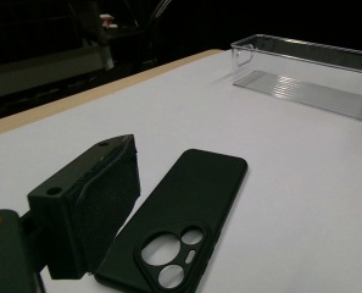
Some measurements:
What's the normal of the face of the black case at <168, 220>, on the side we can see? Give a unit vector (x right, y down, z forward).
x=-0.10, y=-0.82, z=-0.56
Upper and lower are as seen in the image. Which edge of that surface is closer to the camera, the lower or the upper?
the lower edge
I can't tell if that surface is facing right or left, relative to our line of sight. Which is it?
left
